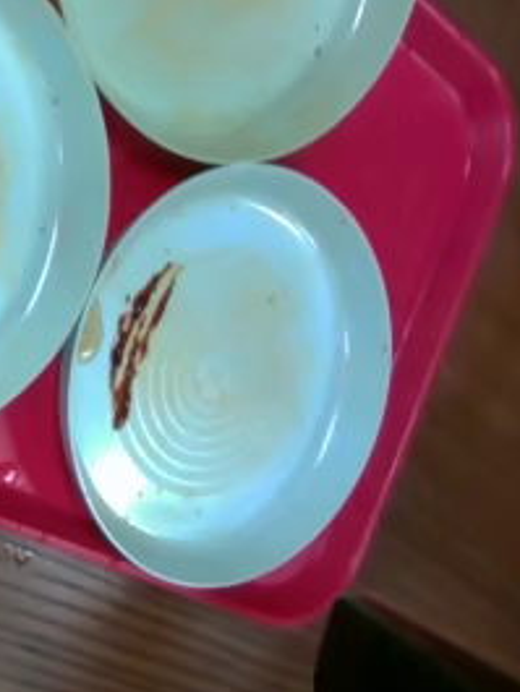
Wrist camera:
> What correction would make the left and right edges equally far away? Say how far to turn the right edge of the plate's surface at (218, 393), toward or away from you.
turn it 45 degrees toward me
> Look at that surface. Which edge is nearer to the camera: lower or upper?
upper
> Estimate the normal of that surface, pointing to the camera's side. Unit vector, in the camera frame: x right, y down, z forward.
[0.72, 0.13, -0.68]
